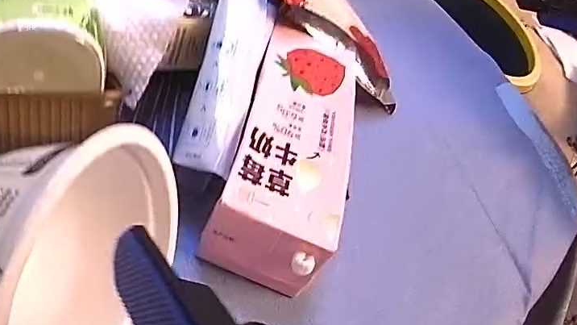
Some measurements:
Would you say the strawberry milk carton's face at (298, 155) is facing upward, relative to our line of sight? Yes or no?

yes

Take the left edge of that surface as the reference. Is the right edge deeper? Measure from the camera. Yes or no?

yes

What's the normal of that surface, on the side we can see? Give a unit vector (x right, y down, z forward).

x=0.36, y=-0.62, z=-0.70

